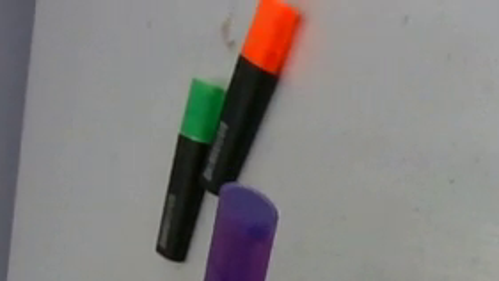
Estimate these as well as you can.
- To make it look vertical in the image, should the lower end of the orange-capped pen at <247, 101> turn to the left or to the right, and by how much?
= Turn it 19° to the right.
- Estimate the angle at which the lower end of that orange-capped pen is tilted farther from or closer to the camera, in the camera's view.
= 8° farther from the camera.
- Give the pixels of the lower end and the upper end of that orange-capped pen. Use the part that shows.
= <215, 193> and <282, 1>
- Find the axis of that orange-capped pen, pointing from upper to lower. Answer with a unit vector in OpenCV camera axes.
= (-0.37, 0.91, 0.17)
